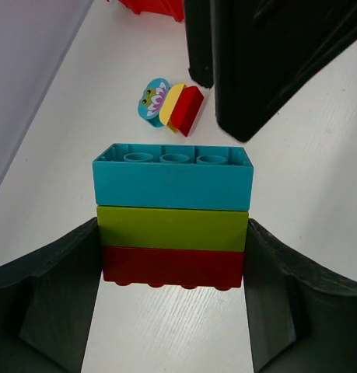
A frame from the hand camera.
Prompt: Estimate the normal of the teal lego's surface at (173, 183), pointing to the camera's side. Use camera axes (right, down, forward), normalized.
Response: x=-0.08, y=0.33, z=-0.94

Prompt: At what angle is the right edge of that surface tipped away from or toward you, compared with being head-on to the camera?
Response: 6 deg toward

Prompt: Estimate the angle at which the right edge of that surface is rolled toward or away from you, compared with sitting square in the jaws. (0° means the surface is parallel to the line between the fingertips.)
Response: 4 deg toward

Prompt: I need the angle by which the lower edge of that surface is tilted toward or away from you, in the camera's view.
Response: 19 deg away

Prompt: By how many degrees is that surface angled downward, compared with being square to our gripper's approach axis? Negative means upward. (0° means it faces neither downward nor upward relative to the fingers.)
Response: -30

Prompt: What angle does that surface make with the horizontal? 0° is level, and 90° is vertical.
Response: 37 deg

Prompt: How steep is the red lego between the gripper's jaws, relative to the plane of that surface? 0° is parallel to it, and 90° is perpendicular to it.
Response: 0 deg

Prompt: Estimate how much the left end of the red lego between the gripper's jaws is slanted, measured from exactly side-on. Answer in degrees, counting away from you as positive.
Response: 5

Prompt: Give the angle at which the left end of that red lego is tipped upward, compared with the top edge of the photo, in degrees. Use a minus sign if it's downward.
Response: 2

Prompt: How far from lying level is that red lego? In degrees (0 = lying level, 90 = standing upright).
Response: 19 deg

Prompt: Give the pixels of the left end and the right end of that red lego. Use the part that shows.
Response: (100, 265) and (243, 270)

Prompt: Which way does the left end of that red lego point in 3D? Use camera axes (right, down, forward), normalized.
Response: x=-1.00, y=-0.02, z=0.08

